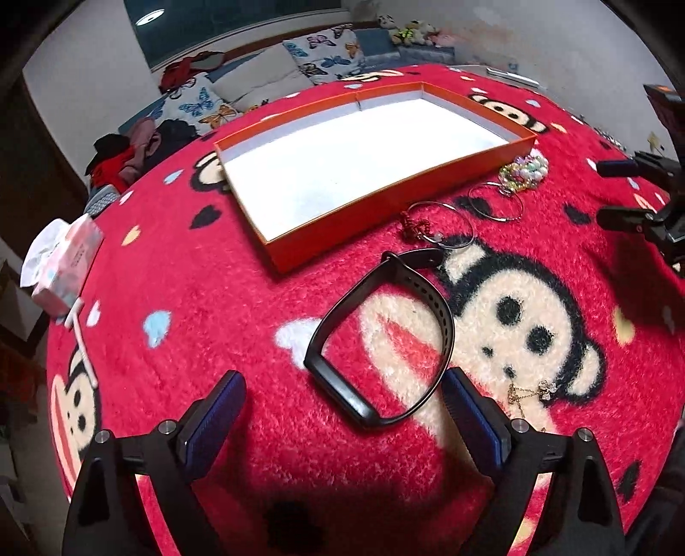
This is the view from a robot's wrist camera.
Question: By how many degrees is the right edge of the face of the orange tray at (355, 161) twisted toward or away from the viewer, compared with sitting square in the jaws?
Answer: 7° toward.

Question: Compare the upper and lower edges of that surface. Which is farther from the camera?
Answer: Upper.

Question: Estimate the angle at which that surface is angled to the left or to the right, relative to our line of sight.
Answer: 8° left.

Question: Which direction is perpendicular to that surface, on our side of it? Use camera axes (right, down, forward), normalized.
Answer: (-0.11, -0.53, -0.84)

